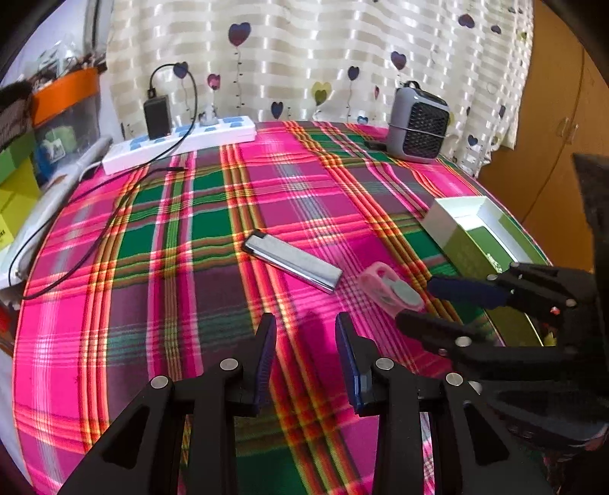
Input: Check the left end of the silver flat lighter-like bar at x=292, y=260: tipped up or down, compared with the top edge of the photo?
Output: Up.
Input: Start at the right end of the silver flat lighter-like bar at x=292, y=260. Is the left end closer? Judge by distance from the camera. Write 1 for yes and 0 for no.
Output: 0
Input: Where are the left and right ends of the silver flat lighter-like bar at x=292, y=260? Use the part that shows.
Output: x=245, y=237 and x=338, y=284
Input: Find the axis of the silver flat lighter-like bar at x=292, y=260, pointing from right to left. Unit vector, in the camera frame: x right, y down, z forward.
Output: x=-0.88, y=-0.42, z=0.22
